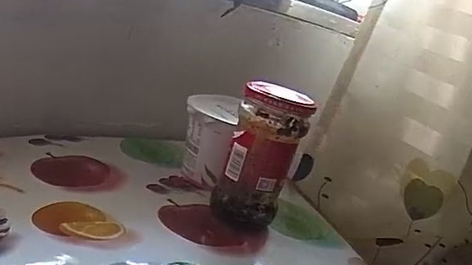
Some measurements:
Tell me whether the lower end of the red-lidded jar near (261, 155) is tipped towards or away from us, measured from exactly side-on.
away

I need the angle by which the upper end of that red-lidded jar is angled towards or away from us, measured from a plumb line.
0°

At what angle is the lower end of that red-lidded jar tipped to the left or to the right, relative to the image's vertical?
left by 21°

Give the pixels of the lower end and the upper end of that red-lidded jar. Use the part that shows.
(235, 224) and (287, 88)

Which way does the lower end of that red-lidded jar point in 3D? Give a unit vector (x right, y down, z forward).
x=-0.30, y=0.91, z=0.27

